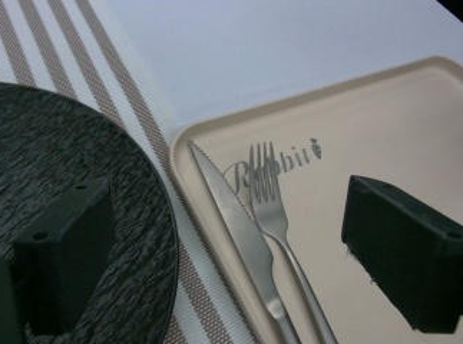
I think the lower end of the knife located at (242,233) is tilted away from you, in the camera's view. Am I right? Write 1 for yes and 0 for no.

0

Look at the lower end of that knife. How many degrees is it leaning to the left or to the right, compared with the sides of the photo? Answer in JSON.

{"direction": "right", "degrees": 26}

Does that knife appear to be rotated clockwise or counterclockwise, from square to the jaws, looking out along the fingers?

CCW

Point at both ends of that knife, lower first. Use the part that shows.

(296,343) and (195,138)

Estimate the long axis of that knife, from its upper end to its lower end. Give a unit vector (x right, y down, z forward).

[0.43, 0.83, -0.35]

